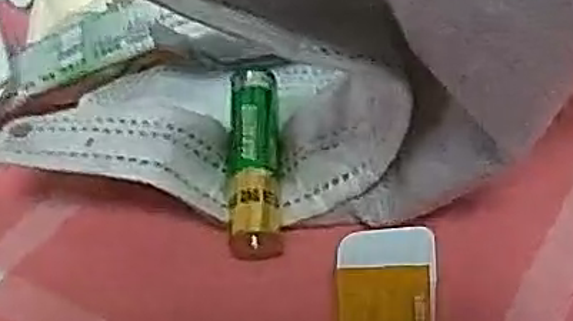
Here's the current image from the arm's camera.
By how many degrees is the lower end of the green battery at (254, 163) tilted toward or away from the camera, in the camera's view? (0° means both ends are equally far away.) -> 35 degrees toward
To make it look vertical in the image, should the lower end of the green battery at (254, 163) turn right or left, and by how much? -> 0 degrees
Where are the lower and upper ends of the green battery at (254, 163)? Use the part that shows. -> (254, 258) and (254, 67)
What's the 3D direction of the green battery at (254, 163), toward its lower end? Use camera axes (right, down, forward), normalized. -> (0.02, 0.82, -0.57)
